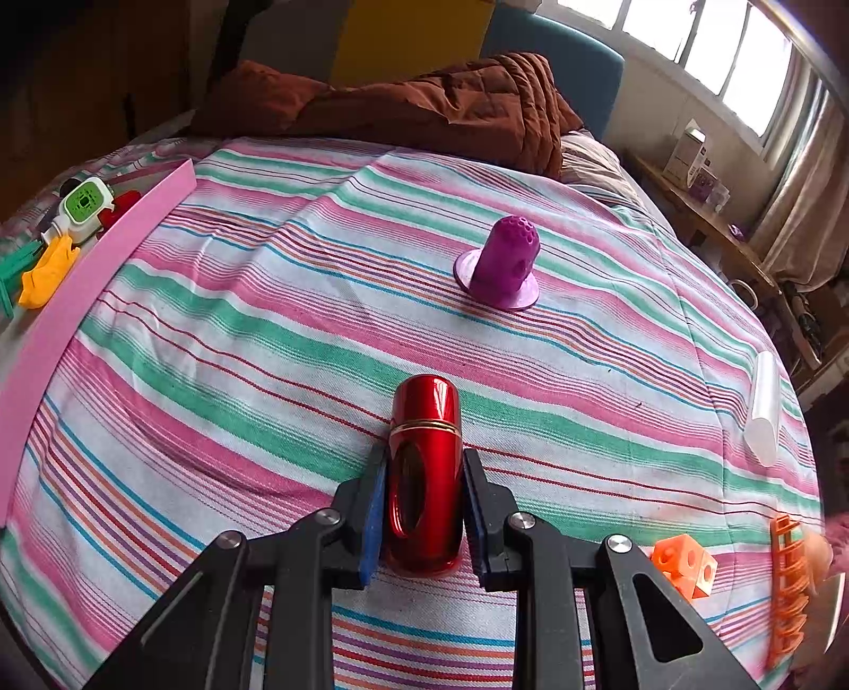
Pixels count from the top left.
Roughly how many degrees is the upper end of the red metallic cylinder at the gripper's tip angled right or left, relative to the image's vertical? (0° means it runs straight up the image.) Right by 2 degrees
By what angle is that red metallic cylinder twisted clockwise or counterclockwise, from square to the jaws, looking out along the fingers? Clockwise by 3 degrees
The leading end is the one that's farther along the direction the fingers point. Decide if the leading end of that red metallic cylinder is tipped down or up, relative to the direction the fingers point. Up
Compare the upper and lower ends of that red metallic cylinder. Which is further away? The upper end
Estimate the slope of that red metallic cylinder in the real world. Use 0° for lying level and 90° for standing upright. 6 degrees
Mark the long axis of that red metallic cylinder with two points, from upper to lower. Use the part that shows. (428,374) and (421,576)
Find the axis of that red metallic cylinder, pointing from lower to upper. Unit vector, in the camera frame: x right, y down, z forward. [0.04, -0.84, 0.54]
